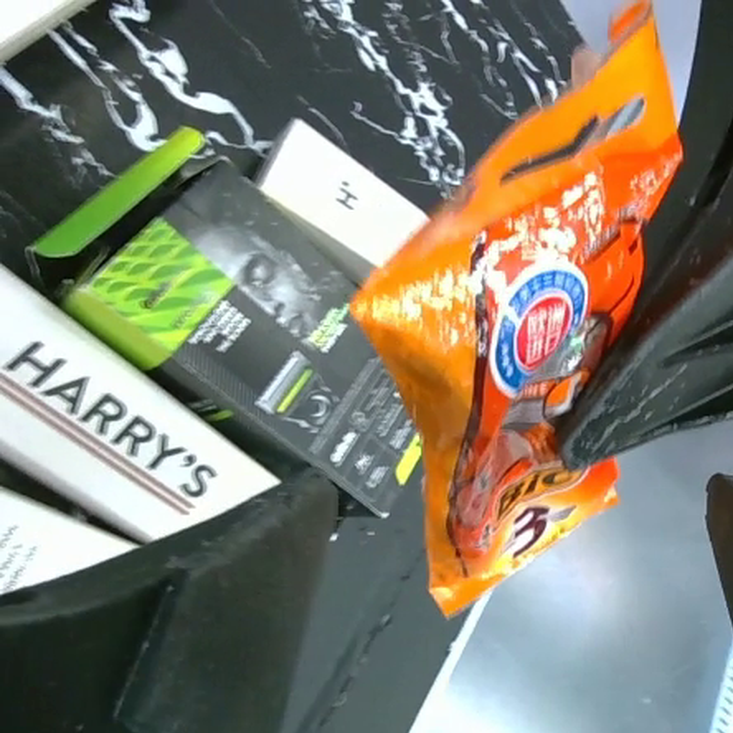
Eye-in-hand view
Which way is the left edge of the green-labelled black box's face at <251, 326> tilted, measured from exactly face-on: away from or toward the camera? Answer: Toward.
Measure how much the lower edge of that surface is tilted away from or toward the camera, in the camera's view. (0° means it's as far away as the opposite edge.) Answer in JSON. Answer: {"direction": "toward", "degrees": 14}
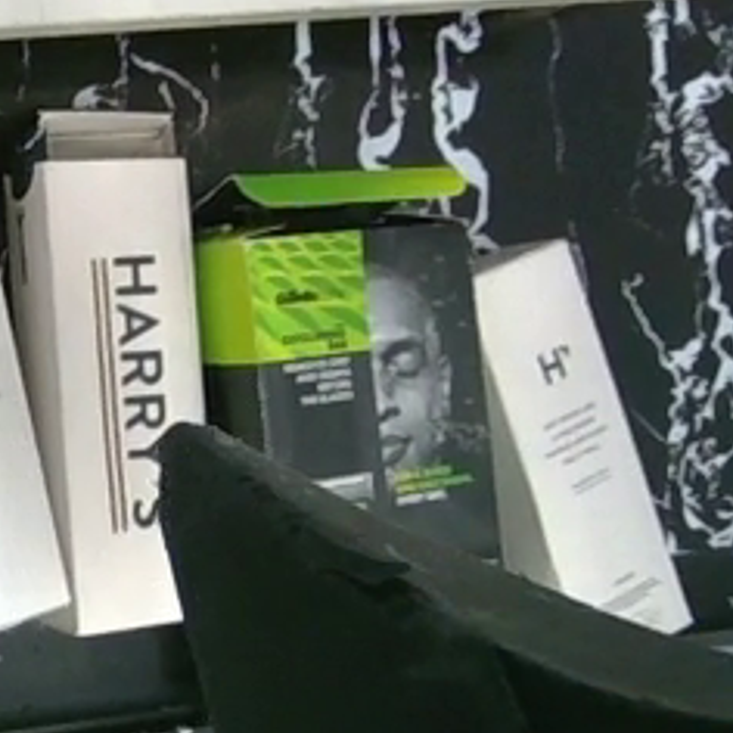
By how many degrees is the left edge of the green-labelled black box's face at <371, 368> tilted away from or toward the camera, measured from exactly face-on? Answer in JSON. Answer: {"direction": "toward", "degrees": 40}
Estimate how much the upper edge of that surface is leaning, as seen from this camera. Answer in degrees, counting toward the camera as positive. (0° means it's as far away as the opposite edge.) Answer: 0
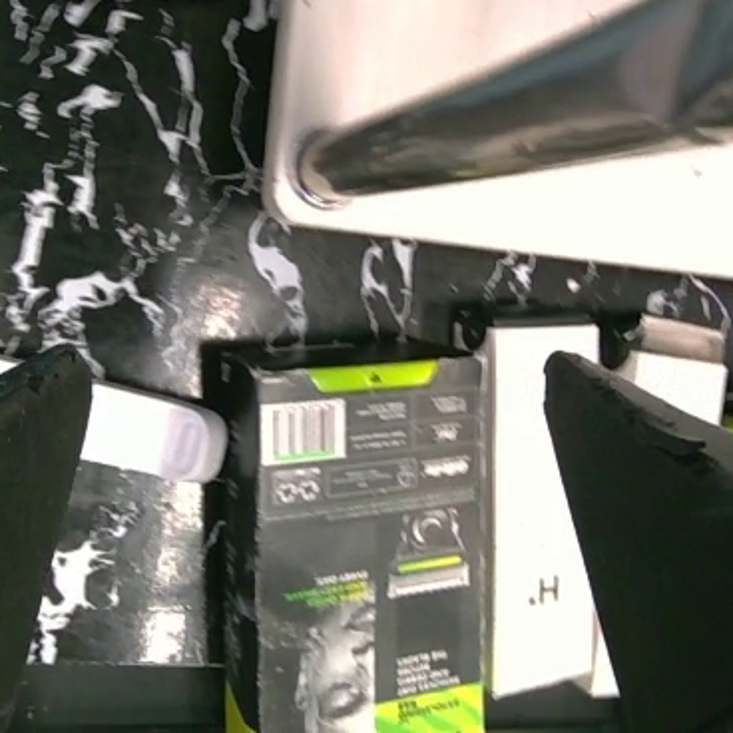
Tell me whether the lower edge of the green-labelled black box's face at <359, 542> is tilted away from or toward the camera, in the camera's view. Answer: Away.
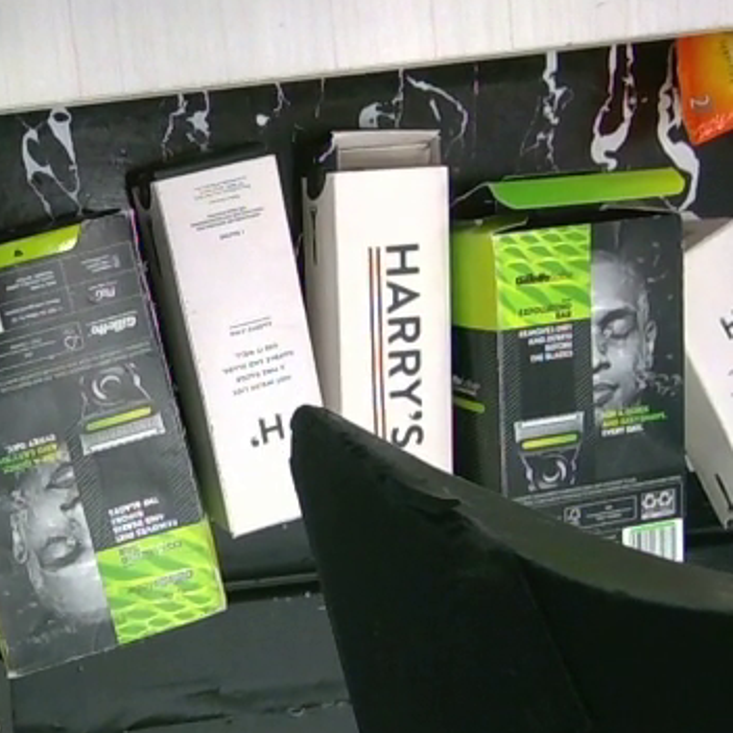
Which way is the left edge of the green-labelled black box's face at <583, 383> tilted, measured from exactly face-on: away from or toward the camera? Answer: Toward.
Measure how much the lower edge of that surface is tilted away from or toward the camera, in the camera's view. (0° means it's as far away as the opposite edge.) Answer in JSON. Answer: {"direction": "away", "degrees": 12}
